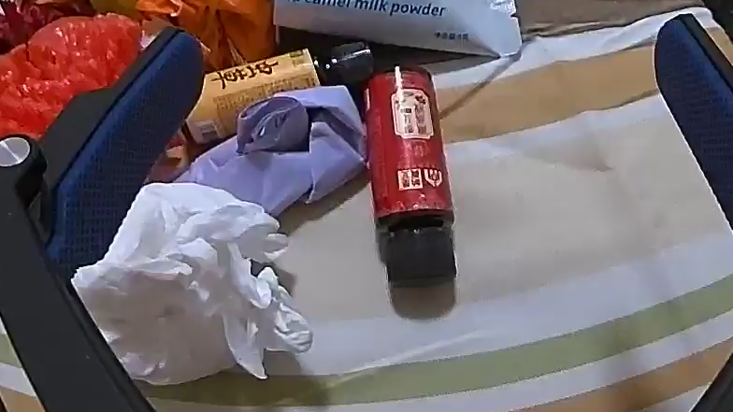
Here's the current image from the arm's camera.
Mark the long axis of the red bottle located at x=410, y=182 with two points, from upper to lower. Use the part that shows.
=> x=398, y=65 and x=423, y=296
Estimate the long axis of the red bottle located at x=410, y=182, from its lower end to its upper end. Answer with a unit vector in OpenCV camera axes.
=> (-0.06, -0.98, 0.21)
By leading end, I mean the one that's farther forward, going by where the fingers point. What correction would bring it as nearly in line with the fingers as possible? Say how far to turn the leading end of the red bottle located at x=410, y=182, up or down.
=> turn it down by 29°
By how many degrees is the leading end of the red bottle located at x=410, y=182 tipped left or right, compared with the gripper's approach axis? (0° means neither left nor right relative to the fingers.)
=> left by 7°
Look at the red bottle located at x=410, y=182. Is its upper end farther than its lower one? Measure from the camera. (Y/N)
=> Y
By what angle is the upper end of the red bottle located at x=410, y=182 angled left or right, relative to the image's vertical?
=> left by 6°
